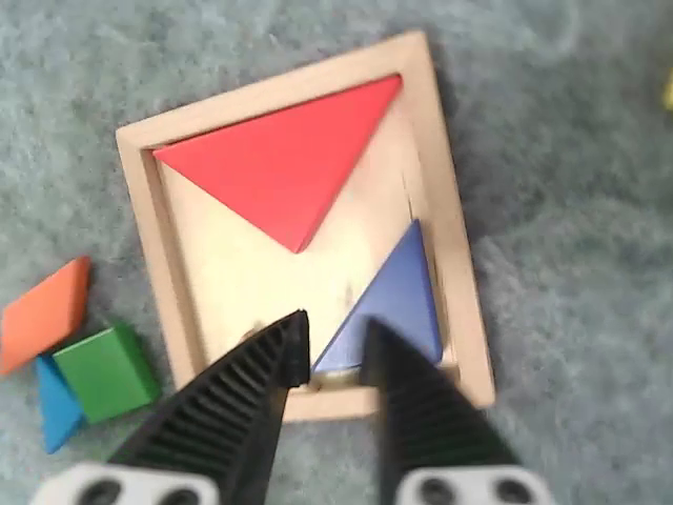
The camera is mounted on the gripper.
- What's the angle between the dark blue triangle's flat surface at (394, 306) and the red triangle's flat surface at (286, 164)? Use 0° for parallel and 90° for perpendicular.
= 3°.
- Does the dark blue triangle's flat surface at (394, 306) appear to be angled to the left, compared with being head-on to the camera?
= Yep.
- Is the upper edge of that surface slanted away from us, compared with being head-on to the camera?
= Nope.
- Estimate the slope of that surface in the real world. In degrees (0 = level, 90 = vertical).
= 2°.
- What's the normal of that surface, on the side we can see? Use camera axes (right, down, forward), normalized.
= x=-0.35, y=0.15, z=-0.93
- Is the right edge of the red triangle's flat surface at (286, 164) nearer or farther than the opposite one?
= Nearer.
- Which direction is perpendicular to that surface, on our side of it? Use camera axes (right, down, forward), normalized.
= x=-0.29, y=0.14, z=-0.95
